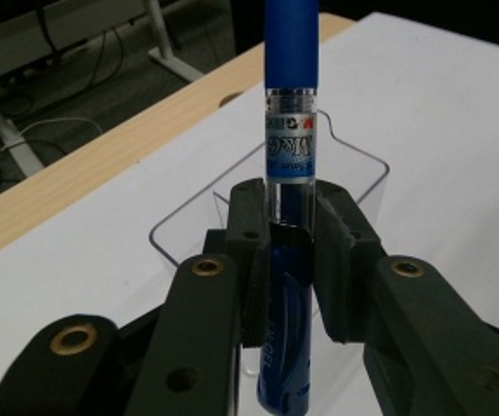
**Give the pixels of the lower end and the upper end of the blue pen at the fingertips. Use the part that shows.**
(288, 414) and (293, 0)

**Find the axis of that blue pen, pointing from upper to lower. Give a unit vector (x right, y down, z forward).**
[0.00, 0.99, 0.12]

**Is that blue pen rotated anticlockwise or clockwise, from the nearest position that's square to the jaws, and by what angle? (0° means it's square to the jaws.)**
0 degrees.

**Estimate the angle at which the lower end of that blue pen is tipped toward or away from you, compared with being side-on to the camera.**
Away from me by 9 degrees.

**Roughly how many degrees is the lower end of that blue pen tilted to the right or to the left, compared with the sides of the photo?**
To the left by 1 degree.

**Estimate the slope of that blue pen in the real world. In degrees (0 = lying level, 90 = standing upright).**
46 degrees.

